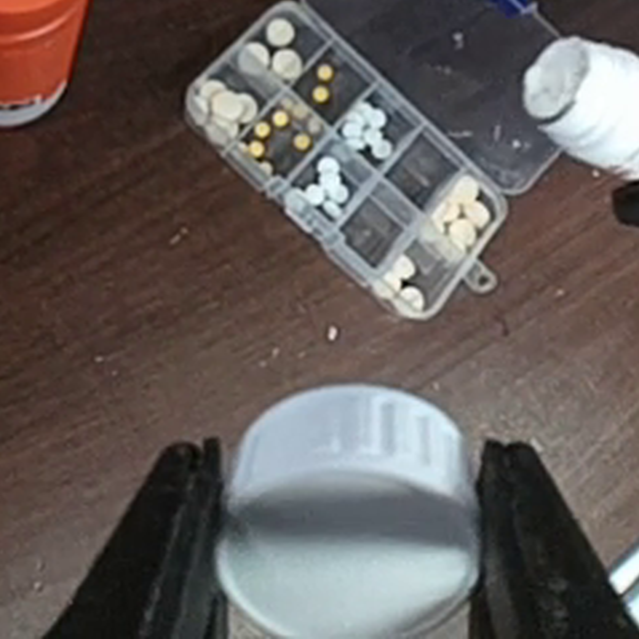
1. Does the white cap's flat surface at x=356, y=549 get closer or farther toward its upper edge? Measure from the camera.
closer
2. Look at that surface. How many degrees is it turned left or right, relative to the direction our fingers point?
left by 3°
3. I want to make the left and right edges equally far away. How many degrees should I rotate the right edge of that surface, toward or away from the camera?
turn it away from the camera by 3°
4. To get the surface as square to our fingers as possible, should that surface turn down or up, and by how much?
turn it down by 21°
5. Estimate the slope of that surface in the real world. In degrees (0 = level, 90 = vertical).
37°
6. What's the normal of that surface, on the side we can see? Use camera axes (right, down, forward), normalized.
[-0.07, 0.38, -0.92]
